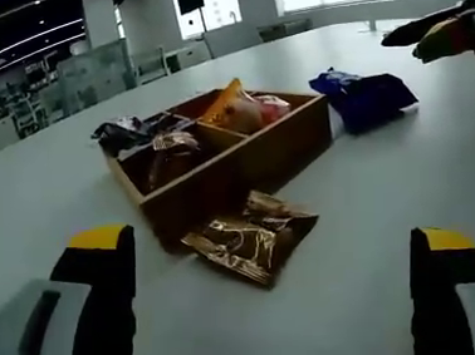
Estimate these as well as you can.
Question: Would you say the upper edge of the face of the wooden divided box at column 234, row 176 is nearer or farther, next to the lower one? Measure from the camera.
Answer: Nearer.

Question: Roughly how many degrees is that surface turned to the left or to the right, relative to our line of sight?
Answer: 38° right.

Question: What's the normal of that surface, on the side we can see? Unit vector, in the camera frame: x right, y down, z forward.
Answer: x=0.60, y=0.29, z=-0.75

